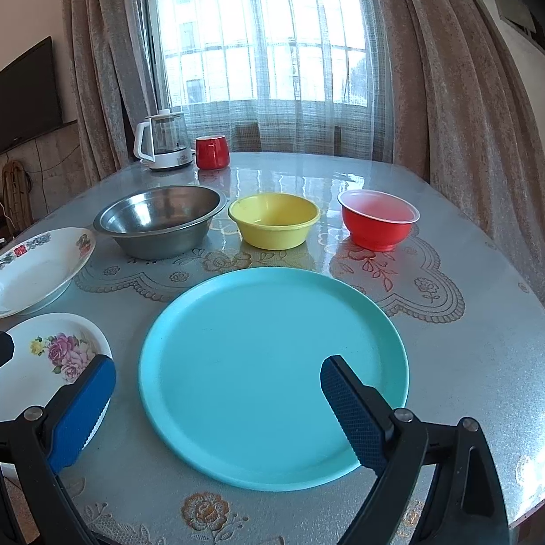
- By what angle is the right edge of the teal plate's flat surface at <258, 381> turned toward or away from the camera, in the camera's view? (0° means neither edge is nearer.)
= 2° away
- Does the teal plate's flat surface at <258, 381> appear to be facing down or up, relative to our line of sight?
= up
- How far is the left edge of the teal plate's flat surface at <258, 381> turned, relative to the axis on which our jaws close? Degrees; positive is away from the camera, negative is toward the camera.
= 5
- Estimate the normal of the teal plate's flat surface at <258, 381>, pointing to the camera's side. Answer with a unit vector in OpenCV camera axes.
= [0.03, -0.81, -0.58]
